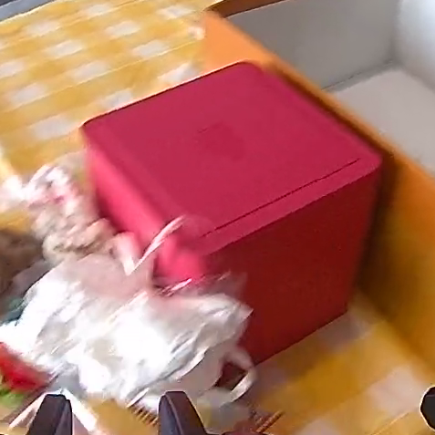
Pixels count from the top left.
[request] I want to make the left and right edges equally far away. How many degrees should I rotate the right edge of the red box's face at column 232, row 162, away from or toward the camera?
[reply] 0 deg.
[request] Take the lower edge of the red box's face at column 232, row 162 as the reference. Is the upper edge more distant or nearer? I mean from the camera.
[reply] More distant.
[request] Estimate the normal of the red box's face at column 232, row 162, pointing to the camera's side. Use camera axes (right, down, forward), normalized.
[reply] [-0.01, -0.70, -0.71]
